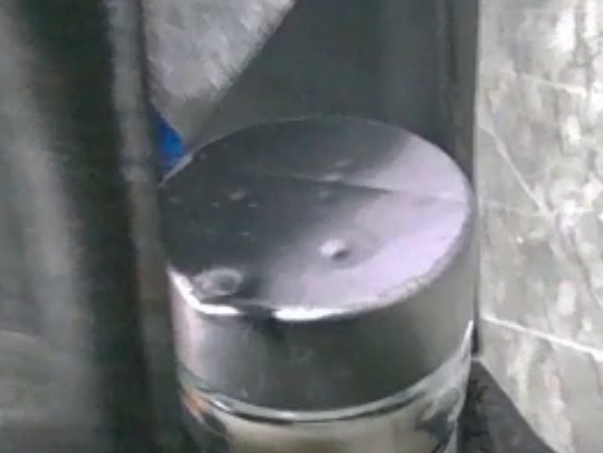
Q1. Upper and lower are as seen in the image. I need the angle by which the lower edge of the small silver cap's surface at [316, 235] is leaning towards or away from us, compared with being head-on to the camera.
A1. towards by 48 degrees

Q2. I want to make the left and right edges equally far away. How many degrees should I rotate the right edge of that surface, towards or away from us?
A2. turn it away from us by 7 degrees

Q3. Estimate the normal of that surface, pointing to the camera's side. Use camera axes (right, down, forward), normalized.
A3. x=-0.09, y=-0.75, z=-0.65

